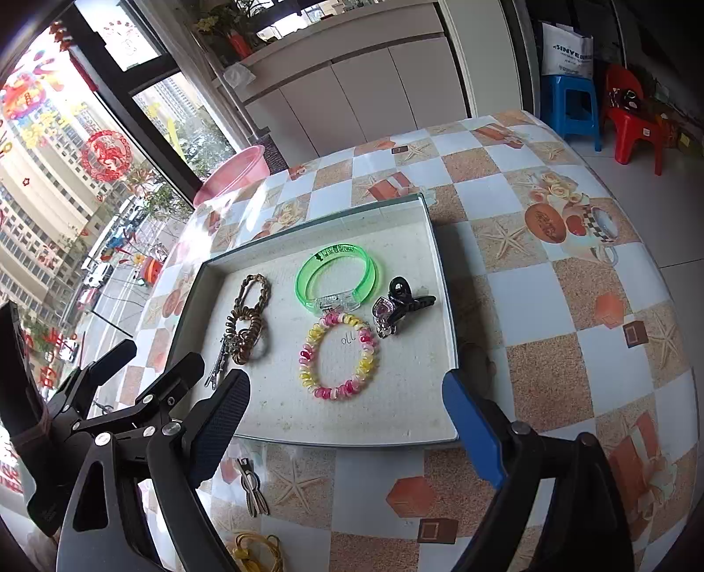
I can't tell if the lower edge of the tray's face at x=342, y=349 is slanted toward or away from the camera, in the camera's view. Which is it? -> toward
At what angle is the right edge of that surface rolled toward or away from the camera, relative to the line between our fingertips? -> 22° toward
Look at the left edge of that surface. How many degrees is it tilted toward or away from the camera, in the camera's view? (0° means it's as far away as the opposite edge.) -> 24° away
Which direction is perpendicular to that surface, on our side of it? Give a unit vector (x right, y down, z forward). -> x=-0.35, y=-0.55, z=-0.76
